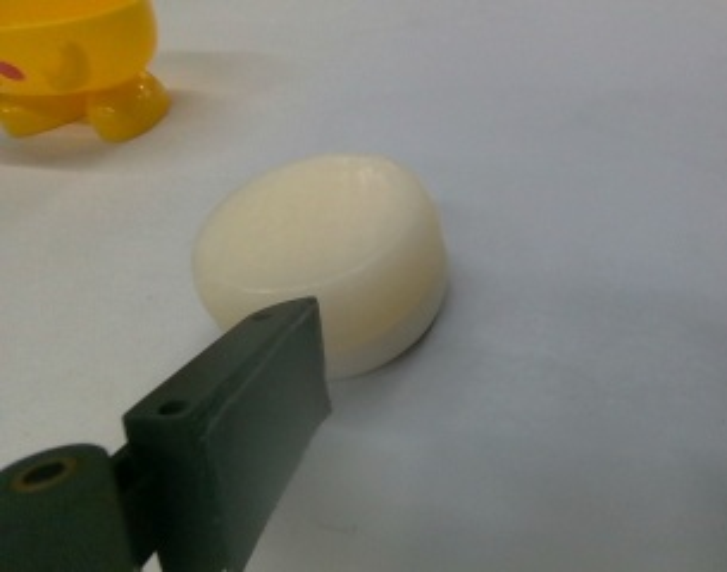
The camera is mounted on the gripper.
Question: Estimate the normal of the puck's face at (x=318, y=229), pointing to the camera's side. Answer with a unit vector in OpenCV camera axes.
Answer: (-0.27, -0.63, -0.73)

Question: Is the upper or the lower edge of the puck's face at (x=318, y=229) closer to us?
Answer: The lower edge

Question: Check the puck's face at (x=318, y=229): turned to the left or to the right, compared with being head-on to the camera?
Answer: Left

